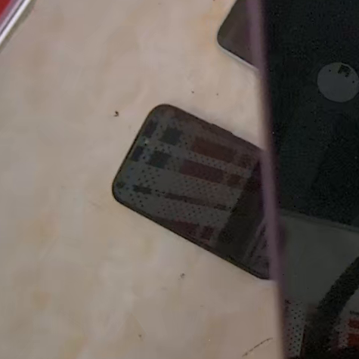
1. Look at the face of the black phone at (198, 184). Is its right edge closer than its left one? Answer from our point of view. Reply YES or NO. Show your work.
Normal (right, down, forward): [-0.68, -0.22, -0.70]
Result: YES
